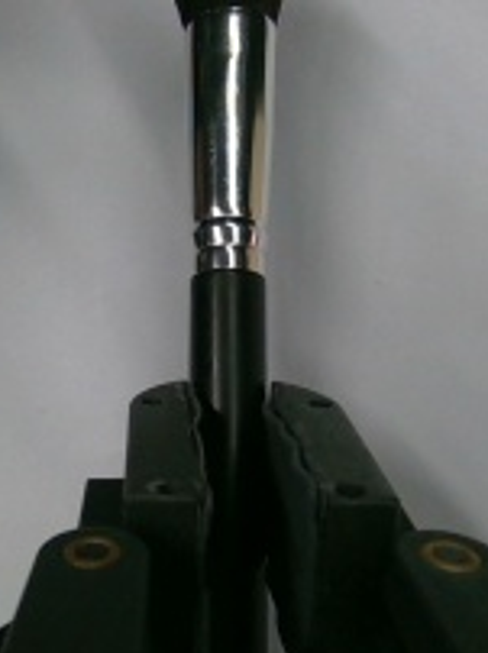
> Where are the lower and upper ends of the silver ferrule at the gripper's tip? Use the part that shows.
224,270 and 237,10
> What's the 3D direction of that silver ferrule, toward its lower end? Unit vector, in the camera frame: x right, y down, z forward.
x=-0.04, y=0.98, z=-0.18
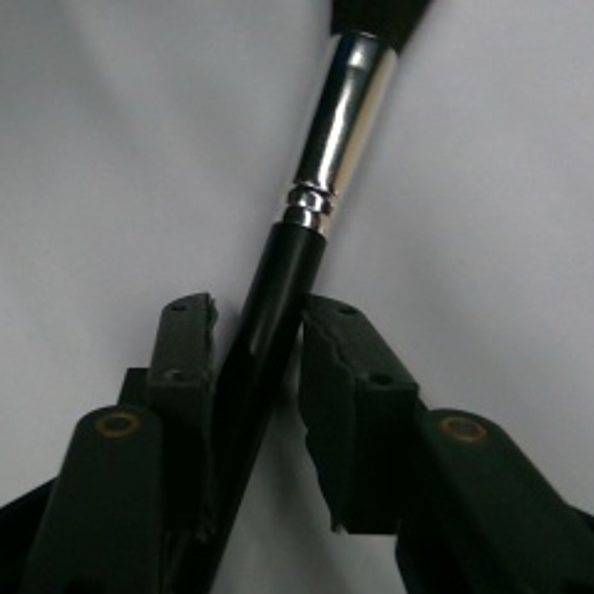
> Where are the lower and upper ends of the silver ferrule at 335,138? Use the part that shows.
302,228 and 372,36
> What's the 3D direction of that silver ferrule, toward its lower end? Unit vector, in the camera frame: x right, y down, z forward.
x=-0.33, y=0.92, z=-0.20
